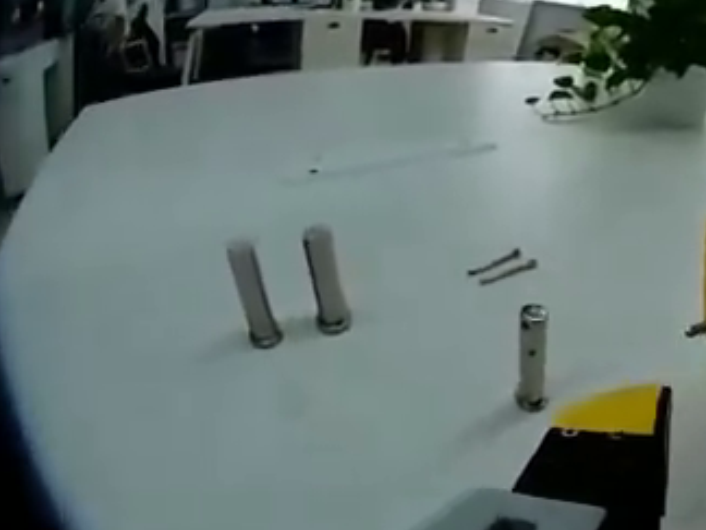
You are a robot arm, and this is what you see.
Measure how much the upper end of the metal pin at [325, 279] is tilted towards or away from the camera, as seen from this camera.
32° towards
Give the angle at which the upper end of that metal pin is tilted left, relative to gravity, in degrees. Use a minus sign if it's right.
2
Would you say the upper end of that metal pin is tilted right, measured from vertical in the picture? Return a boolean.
false
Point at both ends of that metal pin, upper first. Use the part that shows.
[315, 225] and [338, 333]
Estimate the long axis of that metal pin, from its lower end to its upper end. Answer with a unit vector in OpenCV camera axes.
x=-0.14, y=-0.85, z=-0.51
